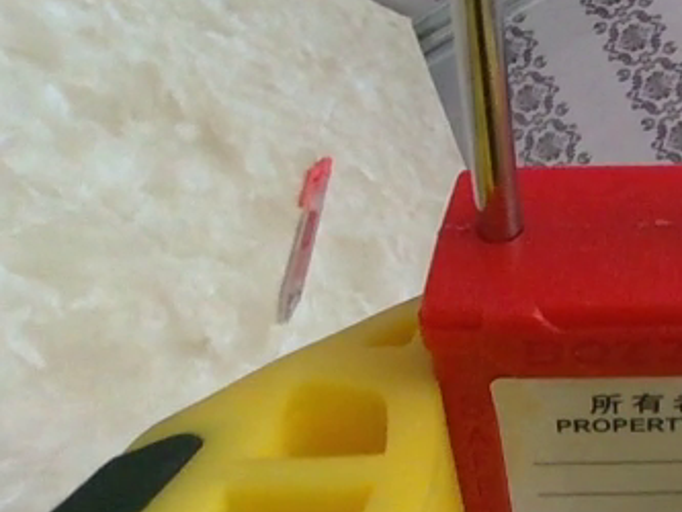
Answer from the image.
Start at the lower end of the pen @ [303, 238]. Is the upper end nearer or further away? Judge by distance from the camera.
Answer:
further away
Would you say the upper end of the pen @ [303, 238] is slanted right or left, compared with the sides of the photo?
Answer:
right
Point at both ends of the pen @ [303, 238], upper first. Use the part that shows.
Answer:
[321, 157] and [285, 323]
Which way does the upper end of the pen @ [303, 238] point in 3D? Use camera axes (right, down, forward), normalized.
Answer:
[0.09, -0.72, 0.68]
